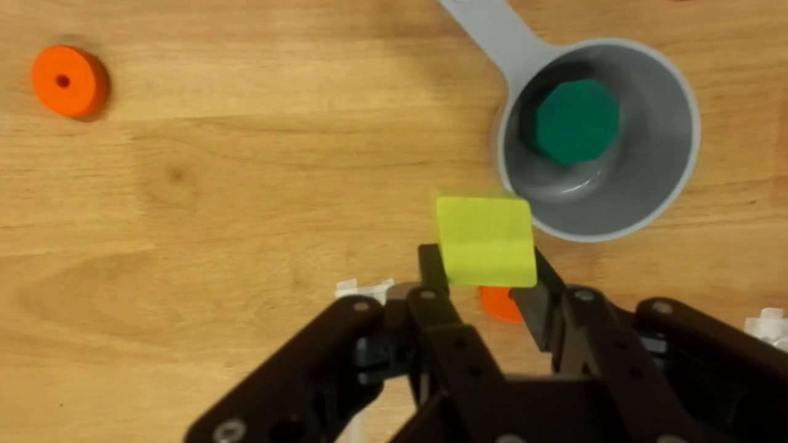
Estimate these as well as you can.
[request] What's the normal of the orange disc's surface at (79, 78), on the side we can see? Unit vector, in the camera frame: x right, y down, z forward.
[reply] (-0.04, 0.24, -0.97)
